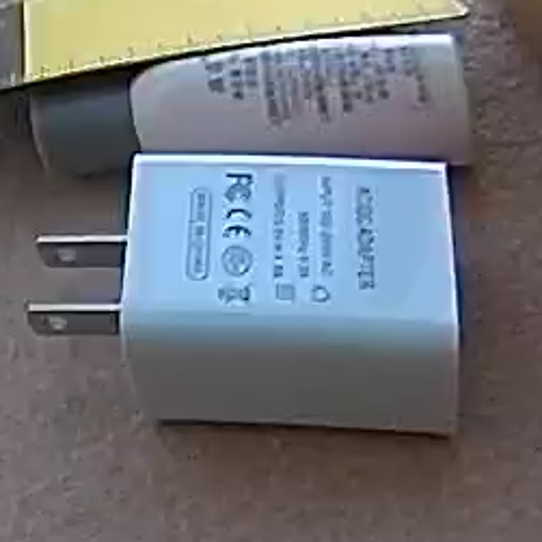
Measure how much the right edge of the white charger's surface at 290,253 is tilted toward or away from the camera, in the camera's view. Toward by 5°.
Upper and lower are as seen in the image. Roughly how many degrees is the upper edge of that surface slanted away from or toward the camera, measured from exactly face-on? Away by 39°.
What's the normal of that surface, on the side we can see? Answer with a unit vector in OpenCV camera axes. x=-0.08, y=-0.62, z=-0.78
